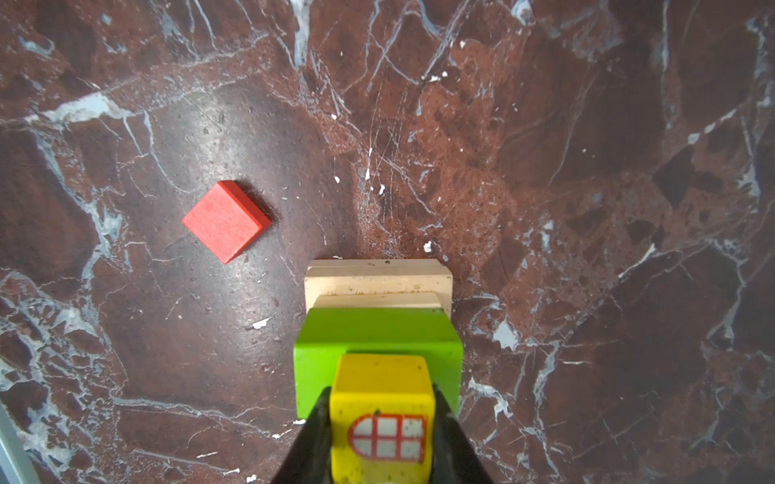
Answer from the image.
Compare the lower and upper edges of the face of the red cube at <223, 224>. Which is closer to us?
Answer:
The upper edge
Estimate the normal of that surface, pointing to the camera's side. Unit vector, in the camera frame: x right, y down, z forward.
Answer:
[0.06, 0.22, -0.97]
